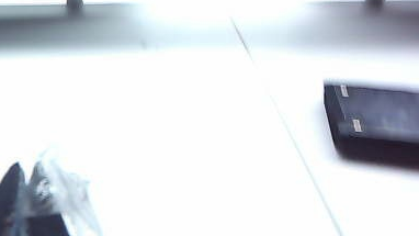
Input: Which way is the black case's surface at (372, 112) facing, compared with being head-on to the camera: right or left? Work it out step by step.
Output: Normal (right, down, forward): (0.10, -0.70, -0.71)
Result: Right.
